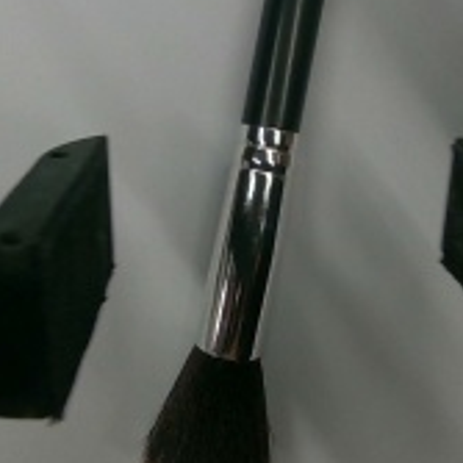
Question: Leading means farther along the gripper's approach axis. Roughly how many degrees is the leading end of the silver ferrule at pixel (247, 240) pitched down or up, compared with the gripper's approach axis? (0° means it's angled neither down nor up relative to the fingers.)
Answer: 71° up

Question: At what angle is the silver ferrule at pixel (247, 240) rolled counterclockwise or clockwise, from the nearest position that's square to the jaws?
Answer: 10° clockwise

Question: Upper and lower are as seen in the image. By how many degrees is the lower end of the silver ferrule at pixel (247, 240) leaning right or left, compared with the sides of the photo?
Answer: 10° left

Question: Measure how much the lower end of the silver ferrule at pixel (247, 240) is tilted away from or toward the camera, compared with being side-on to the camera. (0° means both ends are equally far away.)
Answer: 7° away

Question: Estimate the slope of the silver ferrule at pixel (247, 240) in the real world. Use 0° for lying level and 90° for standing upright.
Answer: 4°

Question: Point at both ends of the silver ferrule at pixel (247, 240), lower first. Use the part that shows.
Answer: (226, 359) and (266, 127)

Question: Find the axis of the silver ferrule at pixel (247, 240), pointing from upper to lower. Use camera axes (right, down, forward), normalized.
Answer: [-0.17, 0.98, 0.11]

